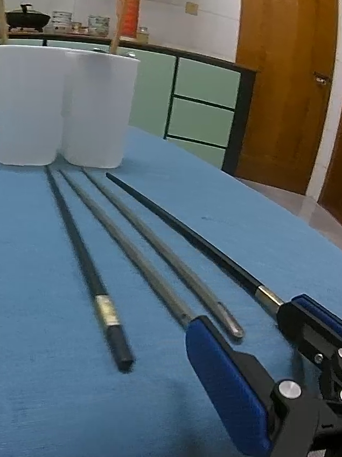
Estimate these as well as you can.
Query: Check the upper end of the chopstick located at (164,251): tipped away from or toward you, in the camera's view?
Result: Away
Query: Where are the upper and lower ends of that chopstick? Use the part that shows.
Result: (81,168) and (242,337)
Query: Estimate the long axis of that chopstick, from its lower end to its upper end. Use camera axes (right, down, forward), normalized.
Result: [-0.53, -0.47, 0.71]
